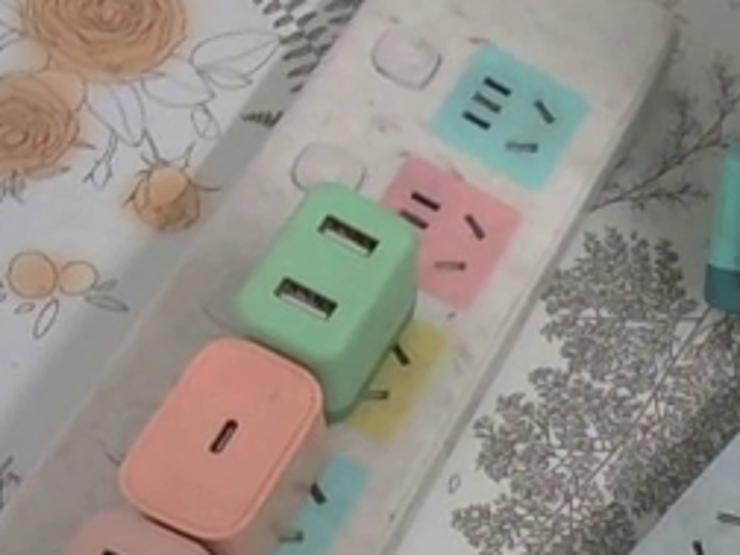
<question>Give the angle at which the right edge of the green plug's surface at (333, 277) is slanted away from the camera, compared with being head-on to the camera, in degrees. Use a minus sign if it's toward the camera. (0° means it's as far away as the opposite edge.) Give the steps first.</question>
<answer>Normal (right, down, forward): [0.00, -0.39, -0.92]
Result: -1</answer>
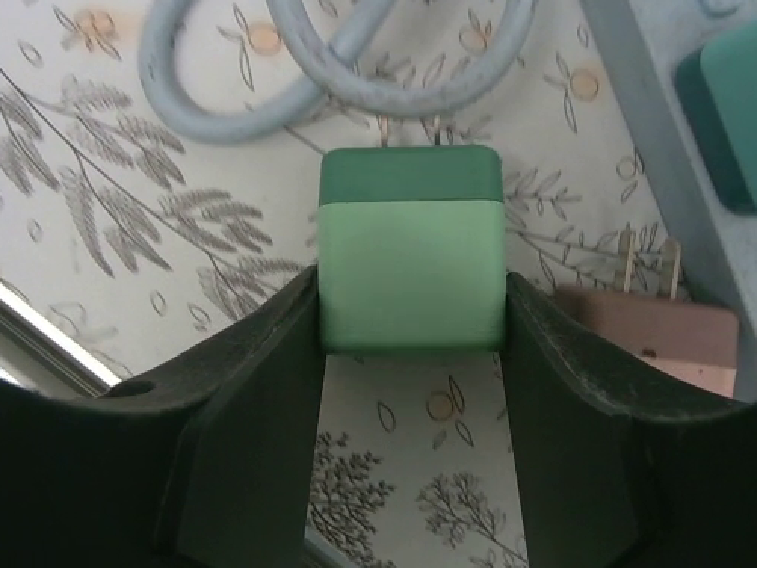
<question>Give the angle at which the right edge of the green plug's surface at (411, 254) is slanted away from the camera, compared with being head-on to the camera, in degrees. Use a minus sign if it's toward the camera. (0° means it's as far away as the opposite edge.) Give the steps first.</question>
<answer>Normal (right, down, forward): [-0.08, 0.00, -1.00]
Result: -1</answer>
